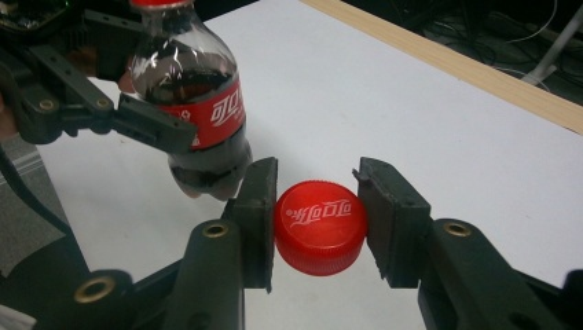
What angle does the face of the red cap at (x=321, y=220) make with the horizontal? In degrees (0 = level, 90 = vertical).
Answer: 7°.
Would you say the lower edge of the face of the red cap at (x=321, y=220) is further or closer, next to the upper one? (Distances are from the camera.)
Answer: Closer.
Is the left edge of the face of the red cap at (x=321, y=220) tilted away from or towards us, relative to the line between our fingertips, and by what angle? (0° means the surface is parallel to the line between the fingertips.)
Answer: Towards by 1°.
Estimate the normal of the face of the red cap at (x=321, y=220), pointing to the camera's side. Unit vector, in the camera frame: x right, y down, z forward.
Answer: (0.02, -0.71, -0.70)
